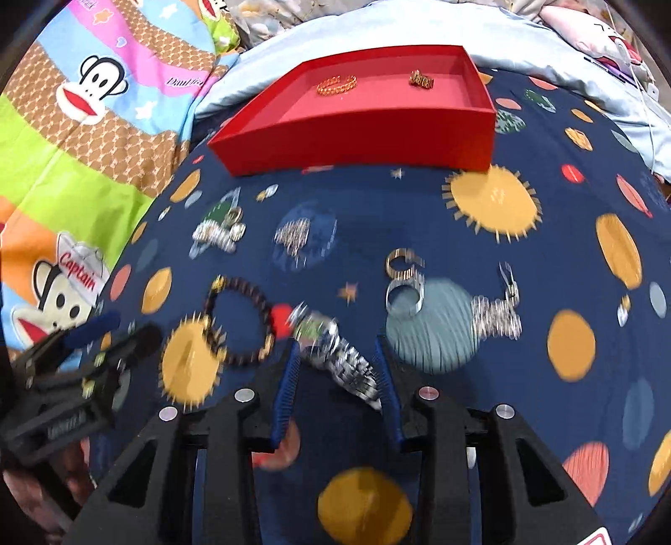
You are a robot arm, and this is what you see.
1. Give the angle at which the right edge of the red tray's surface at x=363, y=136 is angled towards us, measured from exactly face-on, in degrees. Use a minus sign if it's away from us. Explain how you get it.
Normal (right, down, forward): (-0.29, 0.87, -0.40)
Result: 15
